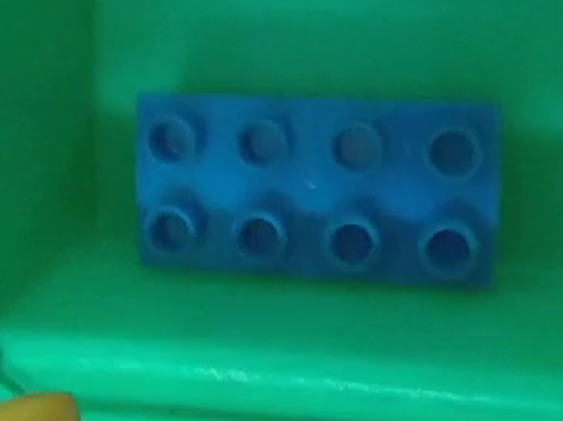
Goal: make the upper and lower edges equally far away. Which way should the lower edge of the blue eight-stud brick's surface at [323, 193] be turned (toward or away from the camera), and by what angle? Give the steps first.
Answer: Normal (right, down, forward): [-0.23, 0.17, -0.96]
Result: turn it toward the camera by 9 deg
